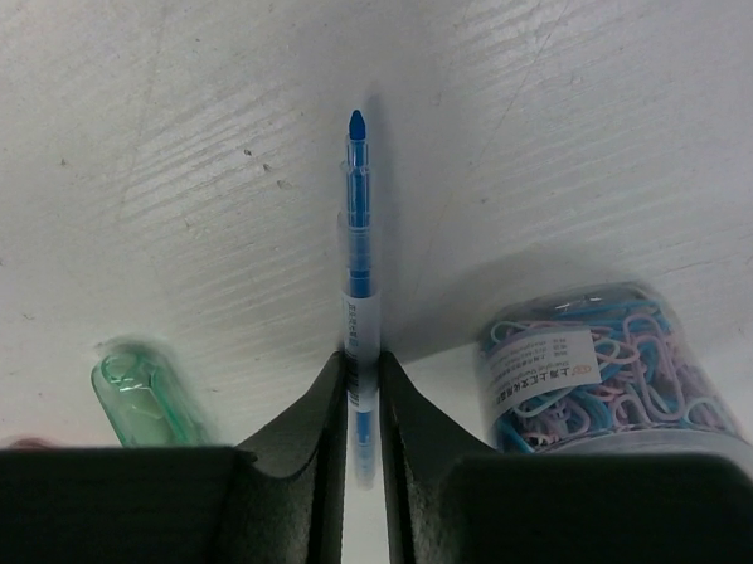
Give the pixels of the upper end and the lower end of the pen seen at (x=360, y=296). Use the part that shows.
(x=356, y=111) and (x=364, y=482)
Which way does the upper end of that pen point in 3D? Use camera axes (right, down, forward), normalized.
x=0.00, y=-0.78, z=-0.63
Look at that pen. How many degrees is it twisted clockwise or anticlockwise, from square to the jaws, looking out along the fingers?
0 degrees
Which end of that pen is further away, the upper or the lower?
the lower end
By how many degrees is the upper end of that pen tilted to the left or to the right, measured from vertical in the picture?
to the left by 1 degree
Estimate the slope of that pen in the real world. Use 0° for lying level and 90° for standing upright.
2 degrees
